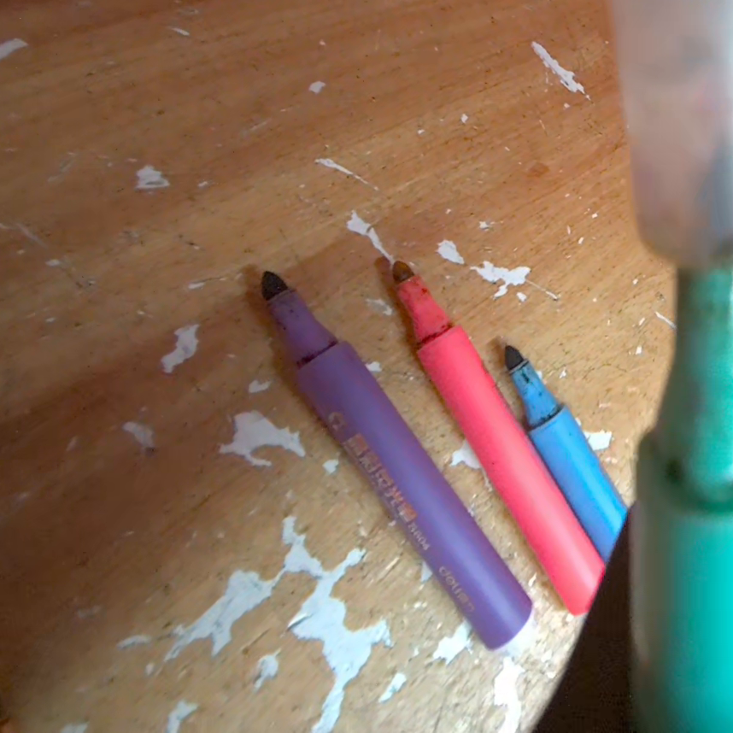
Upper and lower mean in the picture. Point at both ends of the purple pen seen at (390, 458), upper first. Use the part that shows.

(262, 274) and (521, 644)

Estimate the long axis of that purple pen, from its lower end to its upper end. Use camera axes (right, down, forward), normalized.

(-0.57, -0.82, 0.04)

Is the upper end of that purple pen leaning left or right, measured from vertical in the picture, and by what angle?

35° left

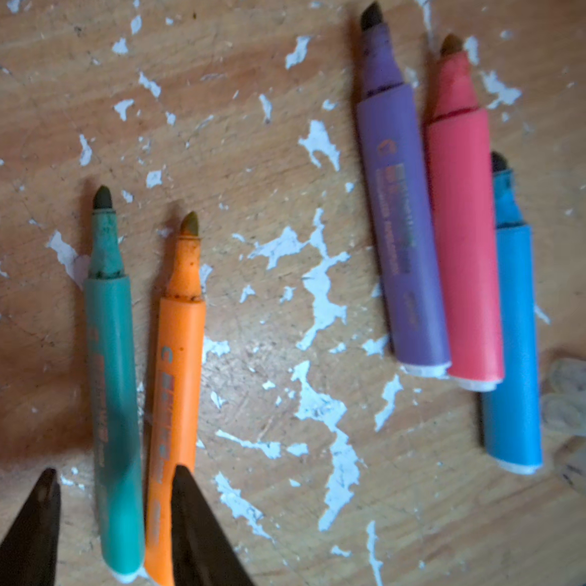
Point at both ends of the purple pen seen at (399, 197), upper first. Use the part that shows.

(371, 4) and (425, 376)

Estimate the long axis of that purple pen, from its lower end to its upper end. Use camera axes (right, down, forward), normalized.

(-0.18, -0.94, -0.28)

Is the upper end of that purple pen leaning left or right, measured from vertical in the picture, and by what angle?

8° left

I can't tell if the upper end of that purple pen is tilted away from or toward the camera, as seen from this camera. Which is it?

toward

